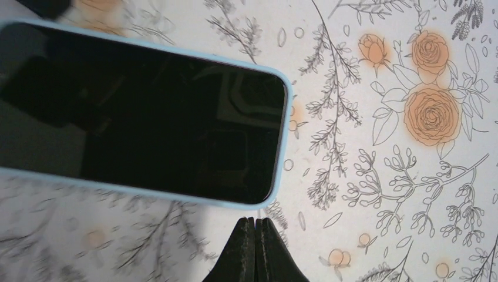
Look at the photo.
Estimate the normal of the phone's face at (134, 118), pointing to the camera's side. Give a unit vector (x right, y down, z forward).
x=0.12, y=-0.05, z=-0.99
